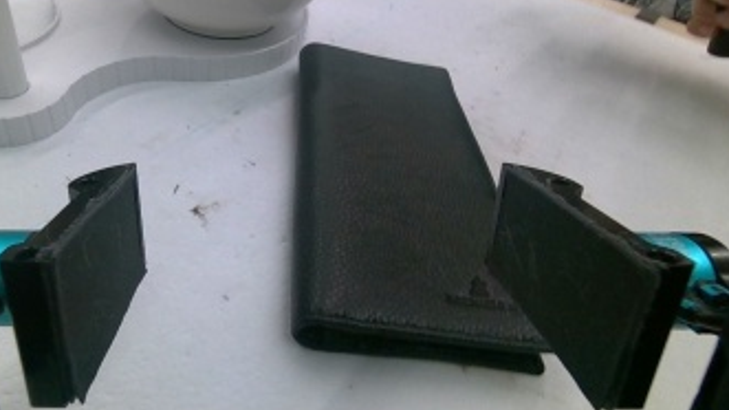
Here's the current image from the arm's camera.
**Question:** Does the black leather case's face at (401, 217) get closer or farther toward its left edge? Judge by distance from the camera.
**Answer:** closer

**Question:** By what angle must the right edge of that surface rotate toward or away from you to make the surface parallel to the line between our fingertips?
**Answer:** turn it 10° toward me

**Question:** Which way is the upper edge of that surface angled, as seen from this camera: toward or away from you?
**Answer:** away

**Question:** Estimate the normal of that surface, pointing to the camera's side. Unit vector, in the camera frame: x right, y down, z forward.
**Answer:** [0.30, -0.67, -0.68]

